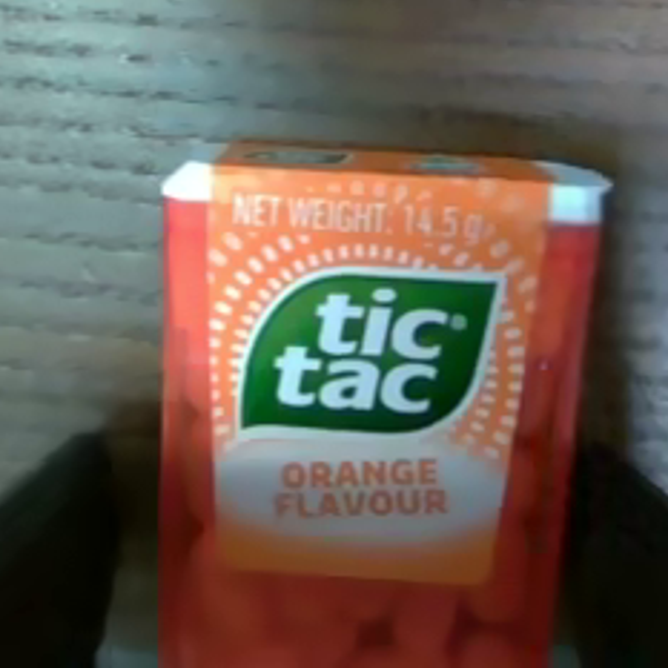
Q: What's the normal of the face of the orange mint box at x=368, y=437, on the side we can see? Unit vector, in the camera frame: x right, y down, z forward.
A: (0.03, 0.31, -0.95)
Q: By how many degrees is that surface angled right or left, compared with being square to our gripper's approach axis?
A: Right by 5 degrees.
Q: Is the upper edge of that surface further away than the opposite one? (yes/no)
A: No.
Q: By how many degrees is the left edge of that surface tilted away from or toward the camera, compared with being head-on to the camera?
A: Toward the camera by 4 degrees.
